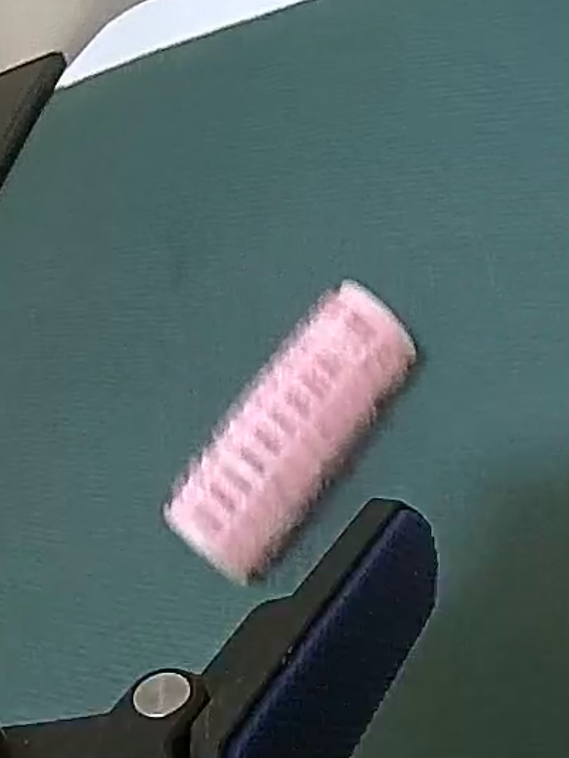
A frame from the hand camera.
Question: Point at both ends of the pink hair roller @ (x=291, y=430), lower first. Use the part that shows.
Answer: (x=204, y=558) and (x=384, y=304)

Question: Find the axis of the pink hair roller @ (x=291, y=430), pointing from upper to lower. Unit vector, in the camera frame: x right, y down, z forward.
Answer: (-0.62, 0.77, -0.13)

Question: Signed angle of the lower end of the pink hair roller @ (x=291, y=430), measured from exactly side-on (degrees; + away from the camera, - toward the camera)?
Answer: -6

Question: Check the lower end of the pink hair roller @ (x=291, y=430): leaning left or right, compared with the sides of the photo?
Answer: Left

